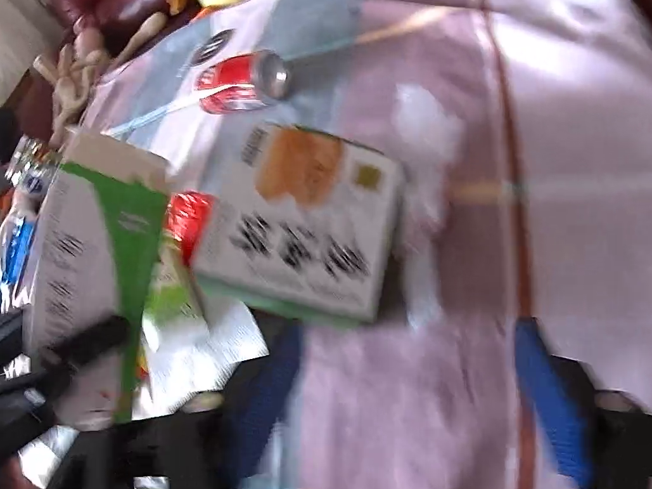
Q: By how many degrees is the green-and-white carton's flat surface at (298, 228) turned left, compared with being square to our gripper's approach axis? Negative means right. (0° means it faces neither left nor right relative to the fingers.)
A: -21
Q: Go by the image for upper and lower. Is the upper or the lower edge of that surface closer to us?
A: The lower edge
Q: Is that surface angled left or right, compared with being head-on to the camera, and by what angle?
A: 2 deg right
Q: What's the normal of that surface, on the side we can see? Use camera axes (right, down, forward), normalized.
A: x=0.10, y=-0.28, z=-0.95
